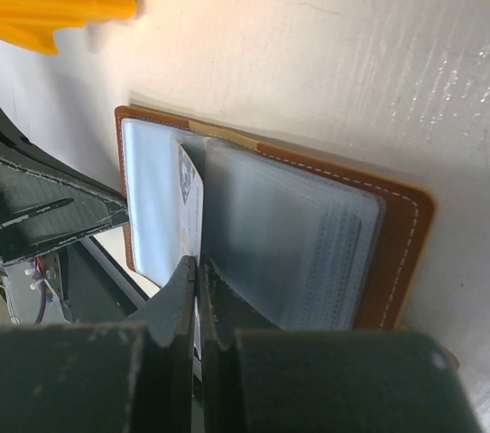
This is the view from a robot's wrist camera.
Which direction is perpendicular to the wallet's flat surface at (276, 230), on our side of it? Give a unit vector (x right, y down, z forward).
(-0.66, 0.23, -0.71)

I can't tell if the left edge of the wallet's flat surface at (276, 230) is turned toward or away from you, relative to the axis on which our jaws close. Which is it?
Away

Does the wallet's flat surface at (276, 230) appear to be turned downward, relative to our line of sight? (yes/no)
Yes

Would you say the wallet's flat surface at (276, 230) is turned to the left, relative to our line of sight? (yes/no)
Yes

